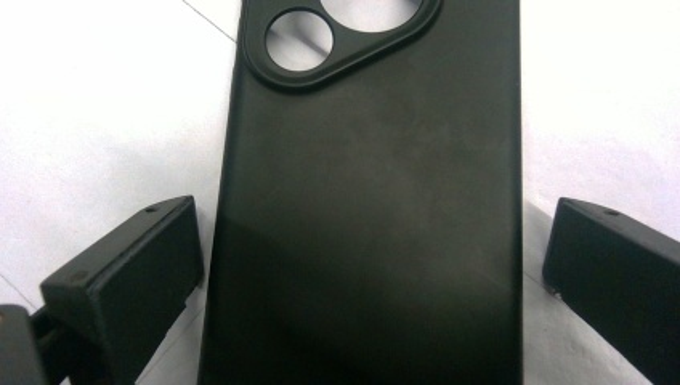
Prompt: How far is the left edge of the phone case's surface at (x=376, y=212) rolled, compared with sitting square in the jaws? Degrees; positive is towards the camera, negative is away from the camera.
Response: -1

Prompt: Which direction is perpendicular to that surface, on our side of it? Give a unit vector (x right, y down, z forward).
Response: x=-0.01, y=-0.09, z=-1.00

